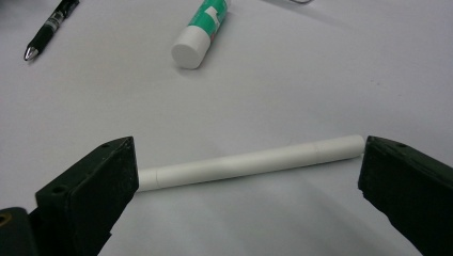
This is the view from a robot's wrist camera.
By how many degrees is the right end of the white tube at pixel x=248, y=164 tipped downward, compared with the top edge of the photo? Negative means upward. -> -9
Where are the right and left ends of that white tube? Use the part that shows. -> x=365, y=145 and x=138, y=182
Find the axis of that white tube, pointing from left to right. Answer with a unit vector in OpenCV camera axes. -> (0.99, -0.16, -0.01)
